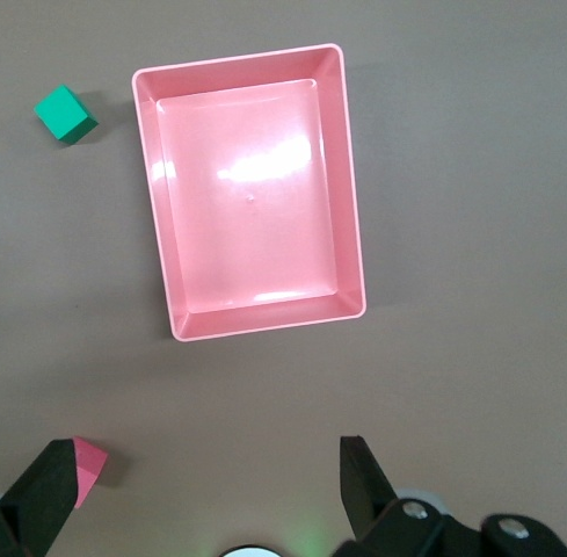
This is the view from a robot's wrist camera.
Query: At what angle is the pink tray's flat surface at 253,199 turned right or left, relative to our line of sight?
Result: 3° right
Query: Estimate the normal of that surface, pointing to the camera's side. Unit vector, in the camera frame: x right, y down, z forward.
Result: [0.11, 0.17, -0.98]
